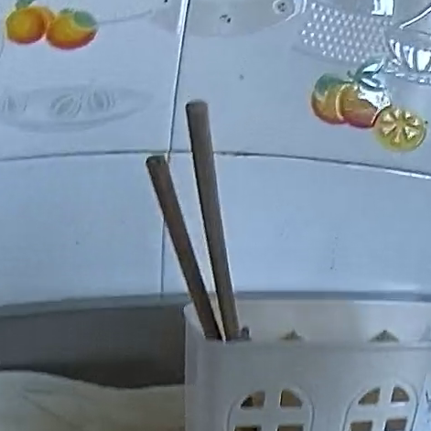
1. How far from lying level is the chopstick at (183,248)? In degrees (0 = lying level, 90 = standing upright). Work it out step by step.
Ends: lower (214,341); upper (154,155)
Axis, upper to lower (right, down, forward): [0.24, 0.86, 0.45]
Up: [0.06, -0.98, -0.16]
Result: 65 degrees
